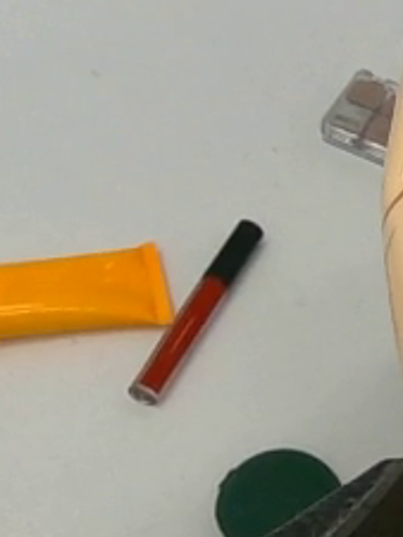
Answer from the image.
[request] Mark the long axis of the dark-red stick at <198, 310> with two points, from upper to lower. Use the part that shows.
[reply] <254, 223> and <140, 400>
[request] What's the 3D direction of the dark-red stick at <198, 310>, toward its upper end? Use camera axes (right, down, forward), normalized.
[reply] x=0.47, y=-0.75, z=0.47
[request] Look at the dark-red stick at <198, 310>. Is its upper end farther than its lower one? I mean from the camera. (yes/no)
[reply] yes
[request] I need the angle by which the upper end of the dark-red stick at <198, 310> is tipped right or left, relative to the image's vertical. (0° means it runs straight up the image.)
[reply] right by 33 deg
